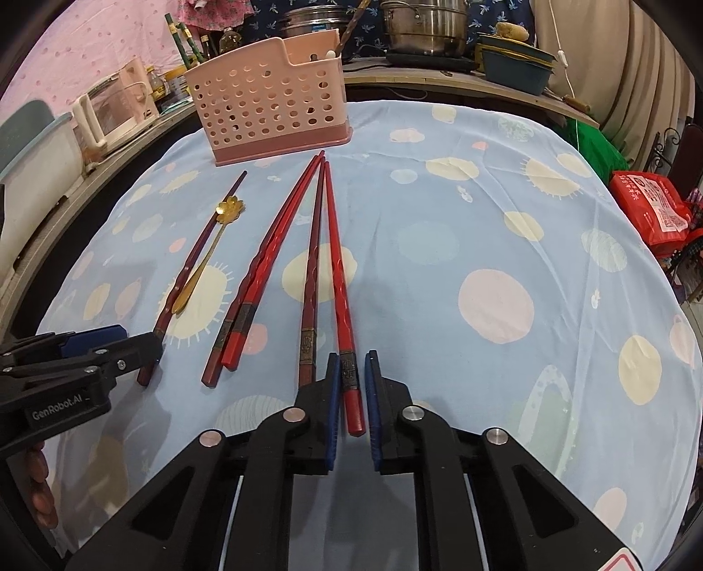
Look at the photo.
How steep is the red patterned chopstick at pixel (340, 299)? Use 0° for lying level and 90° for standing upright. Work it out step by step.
Ends: lower (356, 436); upper (327, 161)
Axis, upper to lower (right, down, forward): x=0.11, y=0.77, z=-0.63
Up: x=-0.12, y=-0.61, z=-0.79
Result: 1 degree

